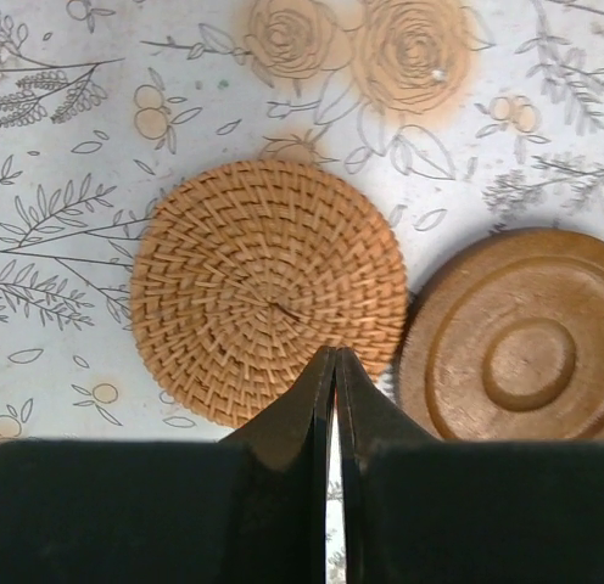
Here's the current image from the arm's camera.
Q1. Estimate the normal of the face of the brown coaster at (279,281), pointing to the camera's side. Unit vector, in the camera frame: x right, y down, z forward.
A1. (0.06, 0.25, -0.97)

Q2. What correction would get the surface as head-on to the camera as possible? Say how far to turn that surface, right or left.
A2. Turn it 1 degree left

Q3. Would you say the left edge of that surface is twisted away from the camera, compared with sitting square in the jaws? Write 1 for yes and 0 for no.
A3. 0

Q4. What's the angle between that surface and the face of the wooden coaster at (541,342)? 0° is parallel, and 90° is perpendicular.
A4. 2 degrees

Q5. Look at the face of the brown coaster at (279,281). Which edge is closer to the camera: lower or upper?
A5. Upper

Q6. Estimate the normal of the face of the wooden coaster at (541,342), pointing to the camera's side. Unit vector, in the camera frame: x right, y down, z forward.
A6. (0.02, 0.25, -0.97)

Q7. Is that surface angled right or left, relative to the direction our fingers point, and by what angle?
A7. 7 degrees right

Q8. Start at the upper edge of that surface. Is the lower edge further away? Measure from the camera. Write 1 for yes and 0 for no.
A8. 1

